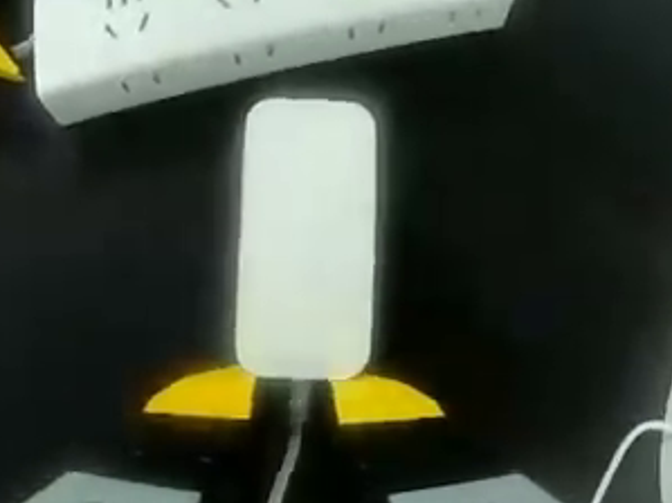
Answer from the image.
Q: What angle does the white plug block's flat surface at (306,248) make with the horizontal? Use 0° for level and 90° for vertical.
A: 9°
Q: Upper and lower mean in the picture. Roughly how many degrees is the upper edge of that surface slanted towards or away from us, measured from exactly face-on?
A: 7° away from us
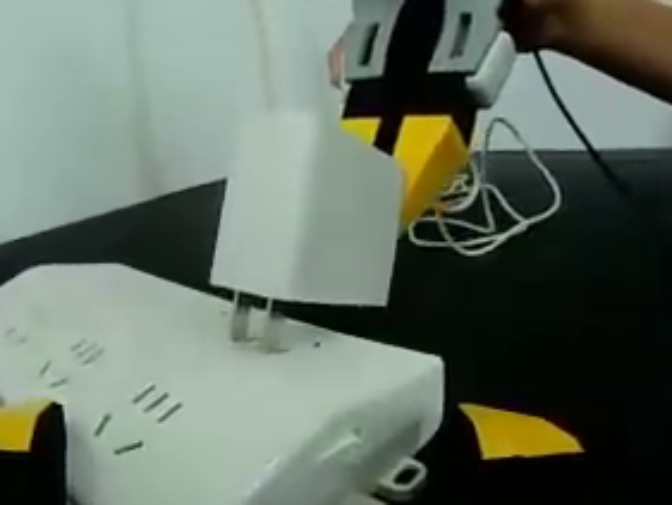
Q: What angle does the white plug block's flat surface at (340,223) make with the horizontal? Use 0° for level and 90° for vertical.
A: 88°
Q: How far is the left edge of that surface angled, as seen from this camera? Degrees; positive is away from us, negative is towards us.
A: -52
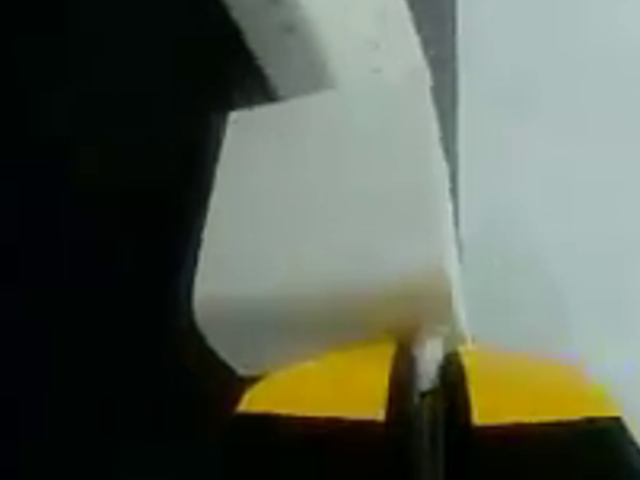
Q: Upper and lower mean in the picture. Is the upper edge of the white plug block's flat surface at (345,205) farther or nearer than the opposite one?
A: farther
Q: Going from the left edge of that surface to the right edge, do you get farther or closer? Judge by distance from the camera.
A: closer
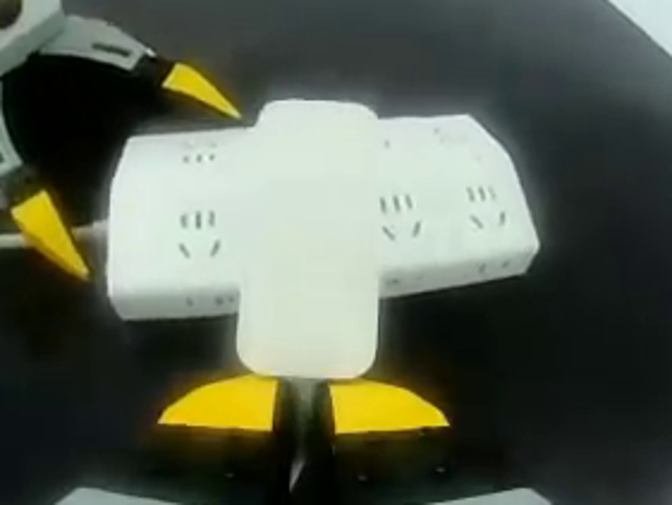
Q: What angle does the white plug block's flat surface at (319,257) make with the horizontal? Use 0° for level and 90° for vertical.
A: 26°
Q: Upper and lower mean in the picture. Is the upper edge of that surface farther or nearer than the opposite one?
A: farther
